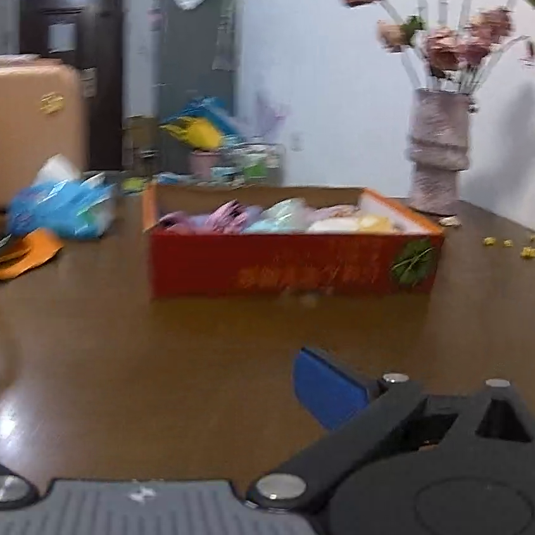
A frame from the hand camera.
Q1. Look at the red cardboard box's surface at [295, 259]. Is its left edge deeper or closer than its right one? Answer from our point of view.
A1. closer

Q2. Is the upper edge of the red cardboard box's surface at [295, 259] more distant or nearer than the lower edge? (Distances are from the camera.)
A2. nearer

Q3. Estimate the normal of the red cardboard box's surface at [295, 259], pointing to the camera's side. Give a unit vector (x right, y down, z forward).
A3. [0.23, 0.42, -0.88]

